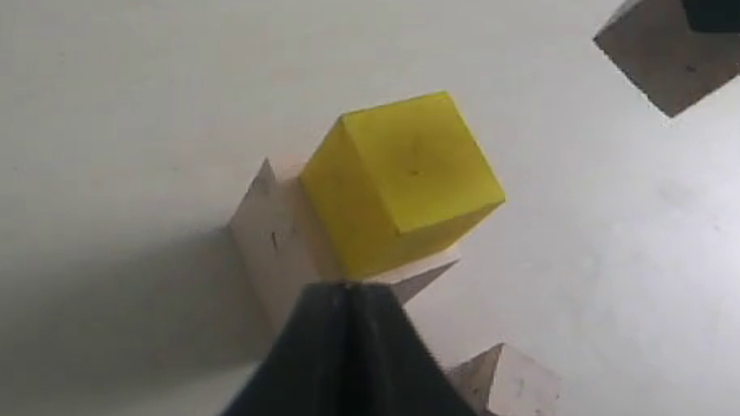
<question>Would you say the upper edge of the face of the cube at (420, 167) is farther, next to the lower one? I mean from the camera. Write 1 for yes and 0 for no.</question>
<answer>1</answer>
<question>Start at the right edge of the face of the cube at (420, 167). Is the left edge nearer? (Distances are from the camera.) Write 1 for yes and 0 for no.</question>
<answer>1</answer>
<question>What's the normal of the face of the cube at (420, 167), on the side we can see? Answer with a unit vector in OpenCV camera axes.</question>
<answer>x=0.39, y=-0.43, z=-0.82</answer>
